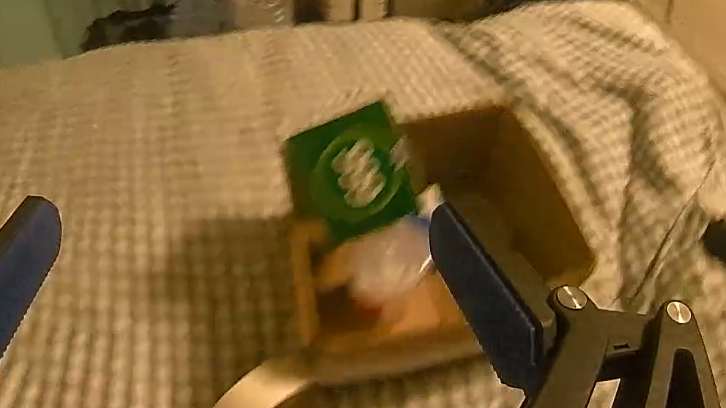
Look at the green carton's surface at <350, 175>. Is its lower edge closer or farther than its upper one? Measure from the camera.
Farther
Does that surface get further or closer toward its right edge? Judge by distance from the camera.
Further
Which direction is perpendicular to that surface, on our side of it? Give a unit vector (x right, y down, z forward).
(0.23, 0.28, -0.93)
